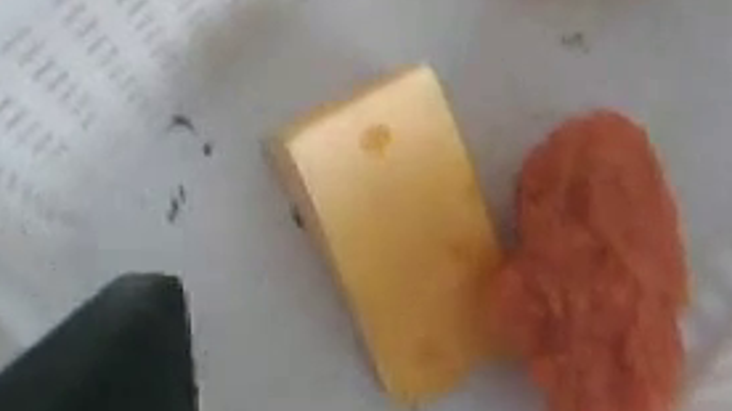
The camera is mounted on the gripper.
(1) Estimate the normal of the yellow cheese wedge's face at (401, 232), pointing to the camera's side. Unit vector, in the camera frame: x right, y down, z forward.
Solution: [0.22, 0.26, -0.94]
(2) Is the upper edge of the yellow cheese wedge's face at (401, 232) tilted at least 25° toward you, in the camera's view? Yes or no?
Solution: no
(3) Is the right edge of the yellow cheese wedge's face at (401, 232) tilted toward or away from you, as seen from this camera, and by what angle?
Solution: 15° away from me
